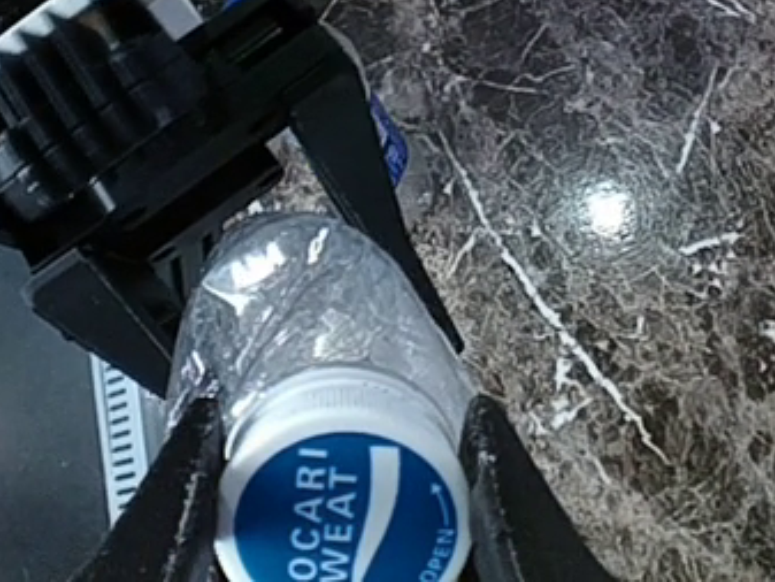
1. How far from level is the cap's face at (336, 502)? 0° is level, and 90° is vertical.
32°
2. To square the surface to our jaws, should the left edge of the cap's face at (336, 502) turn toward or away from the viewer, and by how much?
turn it away from the viewer by 2°
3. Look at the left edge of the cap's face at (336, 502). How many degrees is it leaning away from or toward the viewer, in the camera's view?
toward by 2°
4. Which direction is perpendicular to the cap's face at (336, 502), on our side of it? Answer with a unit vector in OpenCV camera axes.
(0.09, 0.06, -0.99)
